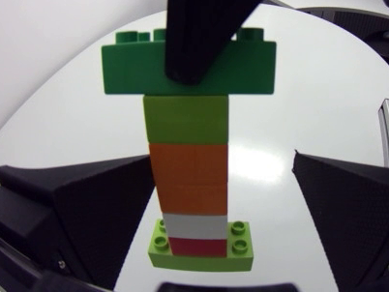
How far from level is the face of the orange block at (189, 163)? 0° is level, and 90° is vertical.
62°
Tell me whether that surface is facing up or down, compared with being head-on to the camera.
Down
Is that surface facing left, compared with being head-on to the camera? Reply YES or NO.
YES
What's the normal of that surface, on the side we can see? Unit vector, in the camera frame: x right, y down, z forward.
x=-0.11, y=0.45, z=-0.88
